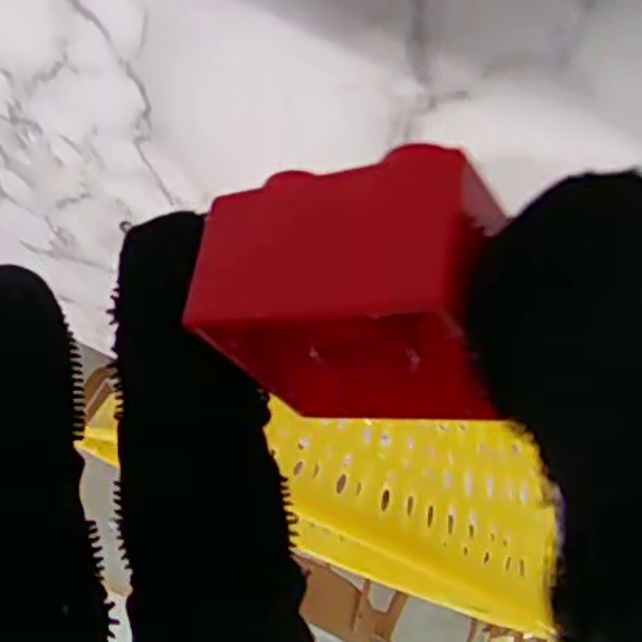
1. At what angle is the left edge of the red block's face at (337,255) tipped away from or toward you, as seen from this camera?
26 degrees away from me
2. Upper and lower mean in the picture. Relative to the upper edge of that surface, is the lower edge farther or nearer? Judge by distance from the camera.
nearer
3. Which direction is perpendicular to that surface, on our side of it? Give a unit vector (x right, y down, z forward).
[-0.42, -0.30, -0.86]
